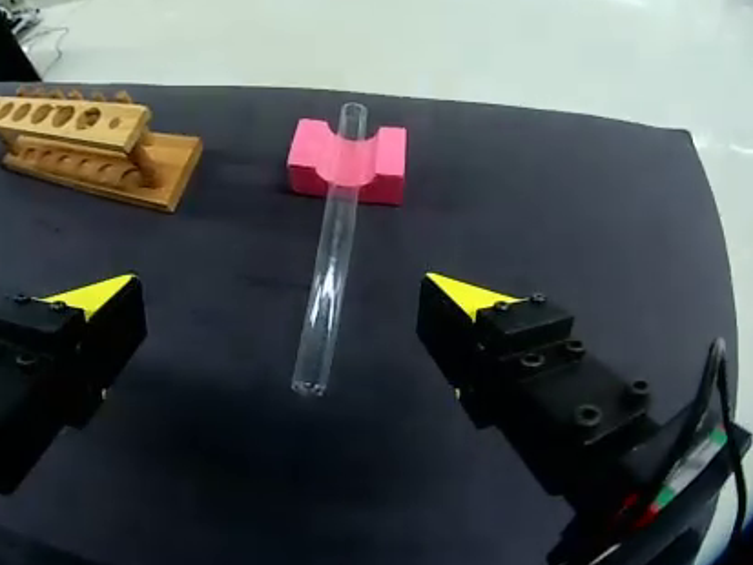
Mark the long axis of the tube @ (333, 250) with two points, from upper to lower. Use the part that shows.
(352, 102) and (308, 396)
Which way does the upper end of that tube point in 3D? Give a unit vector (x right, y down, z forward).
[0.10, -0.98, 0.16]
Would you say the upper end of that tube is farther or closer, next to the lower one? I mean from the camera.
Farther.
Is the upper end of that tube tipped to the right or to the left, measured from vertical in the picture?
Right.
